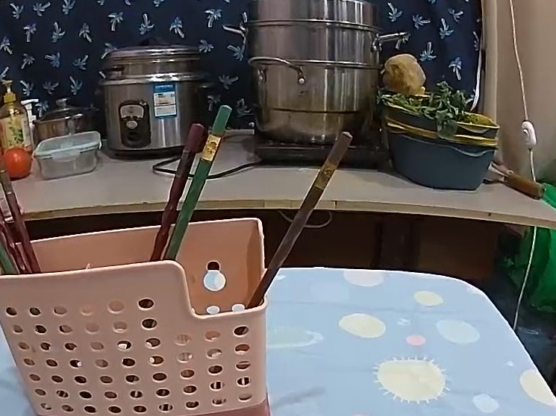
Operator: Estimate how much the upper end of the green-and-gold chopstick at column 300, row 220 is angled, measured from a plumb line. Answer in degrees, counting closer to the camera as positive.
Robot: -10
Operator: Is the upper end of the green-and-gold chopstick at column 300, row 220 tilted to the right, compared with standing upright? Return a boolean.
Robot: true
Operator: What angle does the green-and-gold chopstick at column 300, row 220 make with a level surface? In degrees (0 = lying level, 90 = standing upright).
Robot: 60°
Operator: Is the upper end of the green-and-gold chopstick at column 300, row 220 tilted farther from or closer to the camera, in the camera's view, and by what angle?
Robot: closer by 9°
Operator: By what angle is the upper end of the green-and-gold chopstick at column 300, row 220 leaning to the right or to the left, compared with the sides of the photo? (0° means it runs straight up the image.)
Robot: right by 29°
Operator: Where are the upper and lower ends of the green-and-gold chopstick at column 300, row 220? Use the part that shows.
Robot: column 348, row 133 and column 250, row 308
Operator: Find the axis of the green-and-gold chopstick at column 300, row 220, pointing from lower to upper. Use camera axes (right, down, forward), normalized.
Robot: x=0.47, y=-0.87, z=-0.15
